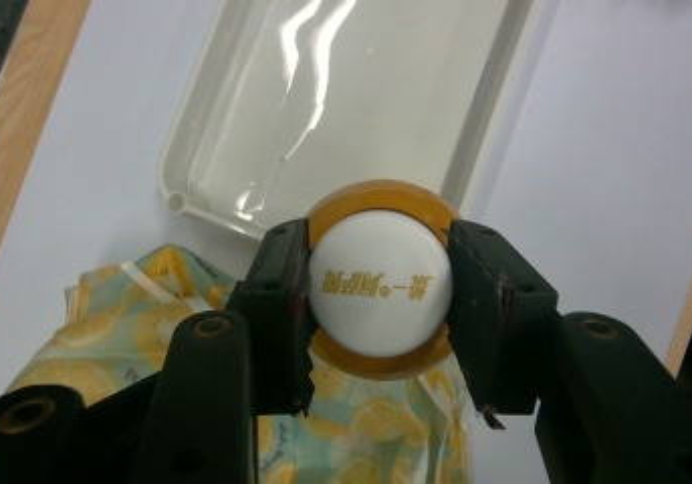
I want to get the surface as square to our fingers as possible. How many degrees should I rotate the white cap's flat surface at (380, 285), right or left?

Turn it right by 4 deg.

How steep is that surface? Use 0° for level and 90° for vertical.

5 deg.

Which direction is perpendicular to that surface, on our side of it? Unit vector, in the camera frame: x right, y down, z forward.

x=-0.05, y=0.01, z=-1.00

